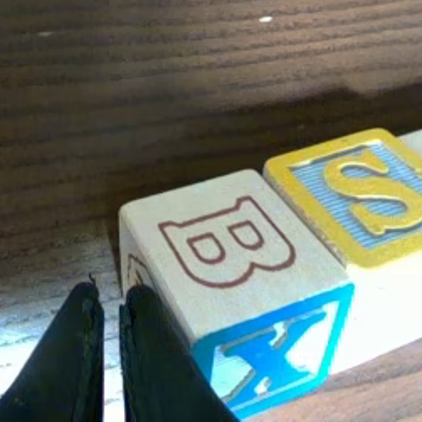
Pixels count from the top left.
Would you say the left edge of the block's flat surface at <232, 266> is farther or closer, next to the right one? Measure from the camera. Closer.
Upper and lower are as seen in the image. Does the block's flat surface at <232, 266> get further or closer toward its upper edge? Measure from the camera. Further.
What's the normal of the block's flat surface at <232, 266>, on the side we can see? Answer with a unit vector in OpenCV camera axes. x=0.11, y=-0.68, z=-0.72
